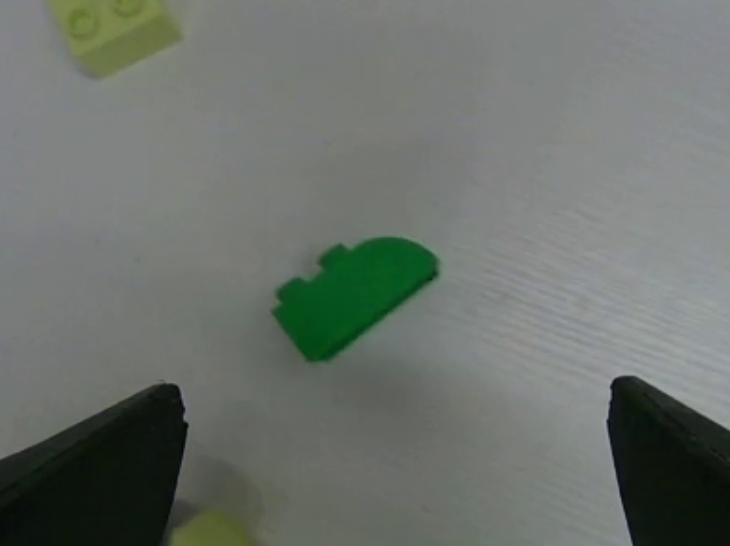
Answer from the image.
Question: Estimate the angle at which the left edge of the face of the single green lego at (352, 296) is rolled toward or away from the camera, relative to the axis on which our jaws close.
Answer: away from the camera by 2 degrees

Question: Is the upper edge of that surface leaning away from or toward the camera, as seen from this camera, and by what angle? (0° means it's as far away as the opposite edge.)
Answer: away from the camera by 6 degrees

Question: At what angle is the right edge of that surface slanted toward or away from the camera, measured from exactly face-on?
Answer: toward the camera by 7 degrees

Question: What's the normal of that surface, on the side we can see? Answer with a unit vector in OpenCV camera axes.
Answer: x=-0.11, y=-0.14, z=-0.98

